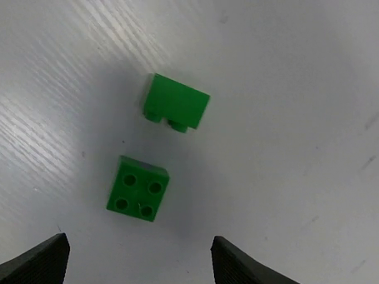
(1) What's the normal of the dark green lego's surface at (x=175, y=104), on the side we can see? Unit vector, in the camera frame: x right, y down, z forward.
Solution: (0.20, 0.20, -0.96)
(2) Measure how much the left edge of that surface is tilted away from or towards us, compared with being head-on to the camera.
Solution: Towards by 9 degrees.
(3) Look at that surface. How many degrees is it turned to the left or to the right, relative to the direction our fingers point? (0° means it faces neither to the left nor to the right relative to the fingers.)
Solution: Right by 7 degrees.
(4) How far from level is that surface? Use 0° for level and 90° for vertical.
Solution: 0 degrees.
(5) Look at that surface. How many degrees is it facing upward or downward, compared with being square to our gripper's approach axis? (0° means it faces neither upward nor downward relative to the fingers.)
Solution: Up by 29 degrees.
